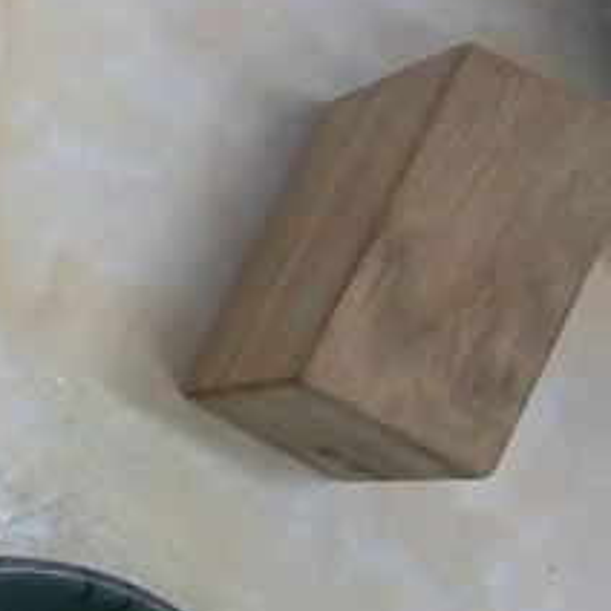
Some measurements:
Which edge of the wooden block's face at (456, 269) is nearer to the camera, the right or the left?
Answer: Left.
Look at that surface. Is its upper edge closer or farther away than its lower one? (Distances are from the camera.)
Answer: Farther away.
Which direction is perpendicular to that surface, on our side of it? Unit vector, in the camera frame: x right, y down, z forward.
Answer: x=0.57, y=-0.14, z=-0.81
